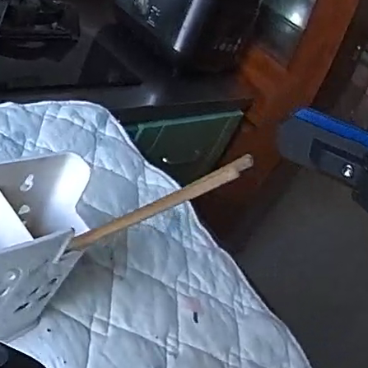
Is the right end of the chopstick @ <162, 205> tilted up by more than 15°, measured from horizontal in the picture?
yes
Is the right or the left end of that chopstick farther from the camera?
left
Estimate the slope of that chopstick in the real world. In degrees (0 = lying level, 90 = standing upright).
59°
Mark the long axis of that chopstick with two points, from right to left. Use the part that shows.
<253, 159> and <68, 246>
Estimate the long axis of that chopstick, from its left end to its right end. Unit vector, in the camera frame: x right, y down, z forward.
[0.87, -0.39, -0.31]
